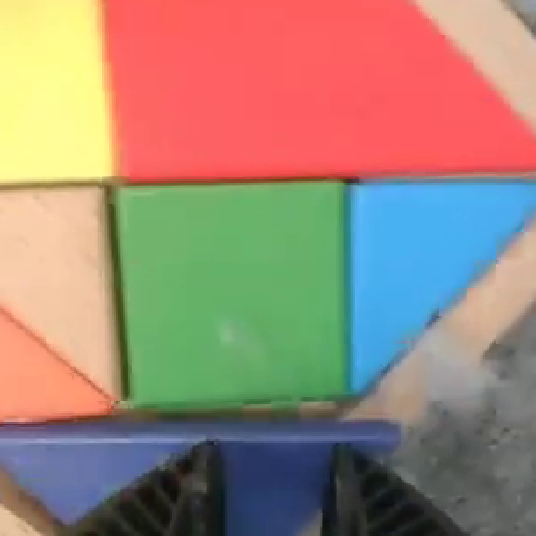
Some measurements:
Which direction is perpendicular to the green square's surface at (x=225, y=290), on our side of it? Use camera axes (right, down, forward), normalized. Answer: x=0.08, y=0.16, z=-0.98
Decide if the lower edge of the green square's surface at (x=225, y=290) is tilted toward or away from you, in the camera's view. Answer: Away.
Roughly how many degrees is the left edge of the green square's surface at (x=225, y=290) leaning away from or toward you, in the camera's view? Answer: Toward by 2 deg.
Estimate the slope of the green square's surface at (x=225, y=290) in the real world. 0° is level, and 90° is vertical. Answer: 1 deg.
